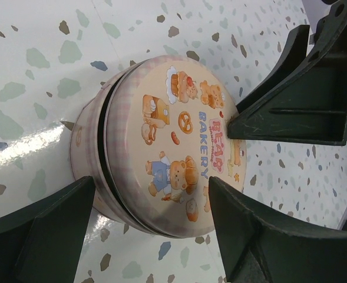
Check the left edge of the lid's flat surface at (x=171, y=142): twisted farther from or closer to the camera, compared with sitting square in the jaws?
Closer.

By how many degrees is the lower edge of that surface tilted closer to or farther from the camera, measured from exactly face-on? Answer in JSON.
{"direction": "closer", "degrees": 10}

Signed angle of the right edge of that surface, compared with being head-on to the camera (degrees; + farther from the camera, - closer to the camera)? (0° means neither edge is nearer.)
42

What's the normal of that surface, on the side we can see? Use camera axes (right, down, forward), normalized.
x=0.67, y=-0.14, z=-0.73

